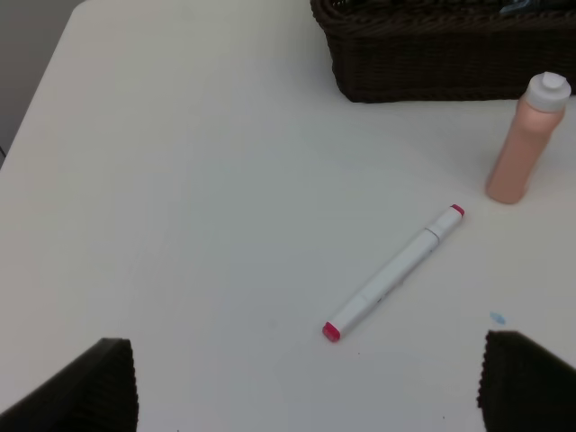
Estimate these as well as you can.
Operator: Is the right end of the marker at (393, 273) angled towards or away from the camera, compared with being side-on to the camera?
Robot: away
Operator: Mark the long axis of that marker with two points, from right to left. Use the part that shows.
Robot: (461, 208) and (326, 337)
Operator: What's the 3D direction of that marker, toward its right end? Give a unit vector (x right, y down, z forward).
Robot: (0.72, -0.57, 0.40)
